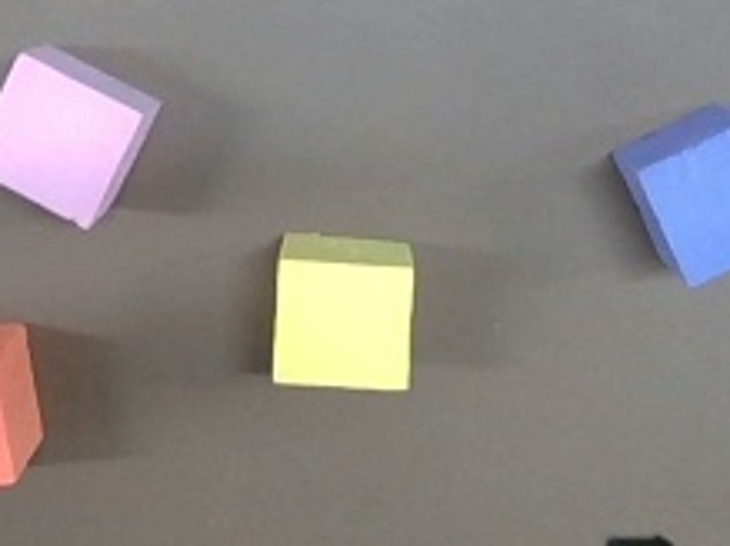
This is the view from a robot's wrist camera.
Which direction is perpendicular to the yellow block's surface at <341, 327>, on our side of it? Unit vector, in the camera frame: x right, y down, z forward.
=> [-0.01, 0.23, -0.97]
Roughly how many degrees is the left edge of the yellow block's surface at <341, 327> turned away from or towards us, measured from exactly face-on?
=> away by 2 deg
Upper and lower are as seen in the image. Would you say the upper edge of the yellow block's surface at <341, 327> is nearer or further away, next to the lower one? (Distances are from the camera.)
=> nearer
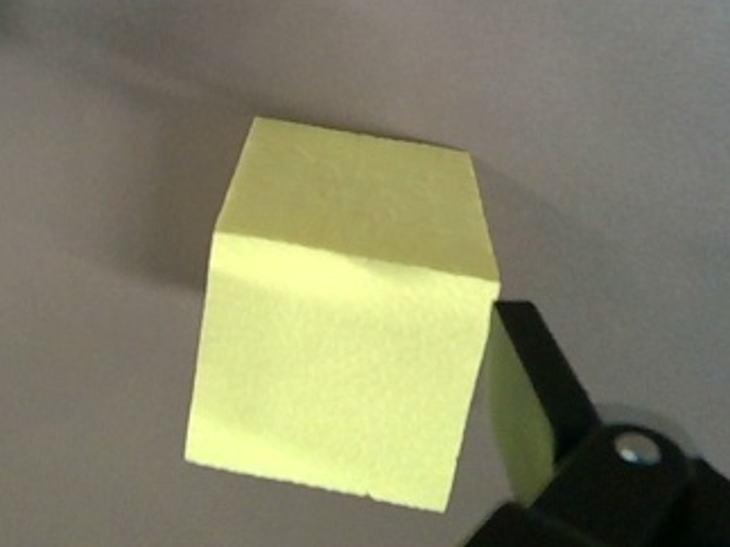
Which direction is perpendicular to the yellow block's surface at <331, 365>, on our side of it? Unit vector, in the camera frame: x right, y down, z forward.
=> [-0.03, 0.52, -0.85]
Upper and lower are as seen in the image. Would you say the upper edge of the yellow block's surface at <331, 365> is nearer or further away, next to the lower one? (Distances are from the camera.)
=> nearer
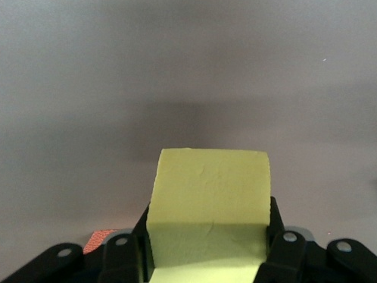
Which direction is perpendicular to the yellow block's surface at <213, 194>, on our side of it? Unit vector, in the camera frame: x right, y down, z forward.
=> [-0.08, -0.64, -0.76]
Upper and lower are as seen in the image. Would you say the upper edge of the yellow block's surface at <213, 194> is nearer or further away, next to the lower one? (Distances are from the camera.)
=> further away
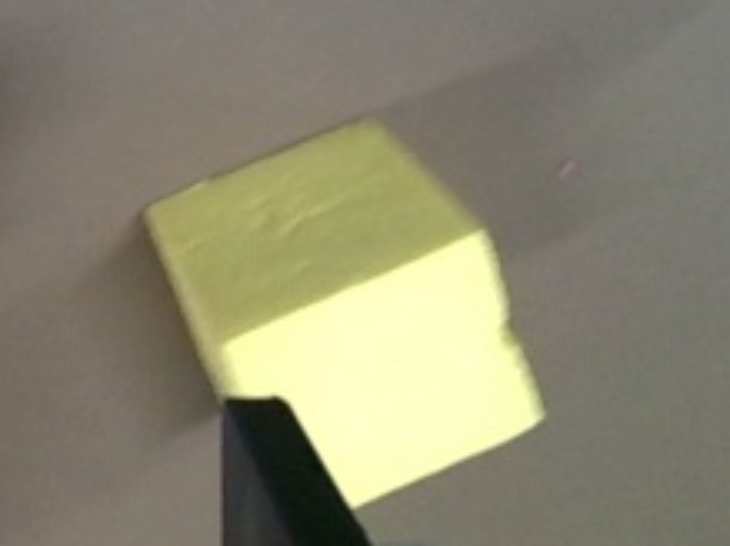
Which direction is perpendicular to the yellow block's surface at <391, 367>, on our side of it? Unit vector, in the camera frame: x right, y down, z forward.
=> [0.38, 0.52, -0.76]
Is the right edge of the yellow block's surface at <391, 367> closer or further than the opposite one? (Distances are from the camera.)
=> further
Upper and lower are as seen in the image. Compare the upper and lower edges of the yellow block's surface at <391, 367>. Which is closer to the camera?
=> upper
